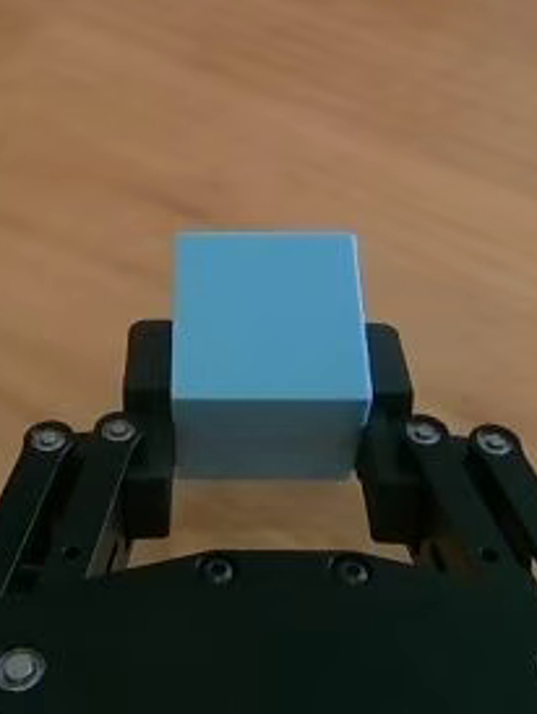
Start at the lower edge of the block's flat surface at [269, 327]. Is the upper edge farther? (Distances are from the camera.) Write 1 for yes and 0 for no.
1
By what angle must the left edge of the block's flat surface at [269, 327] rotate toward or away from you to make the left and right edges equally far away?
Turn it away from me by 3°.
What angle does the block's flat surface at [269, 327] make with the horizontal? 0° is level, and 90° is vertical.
1°.
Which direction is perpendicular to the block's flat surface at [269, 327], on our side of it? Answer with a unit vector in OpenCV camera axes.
x=0.04, y=-0.51, z=-0.86
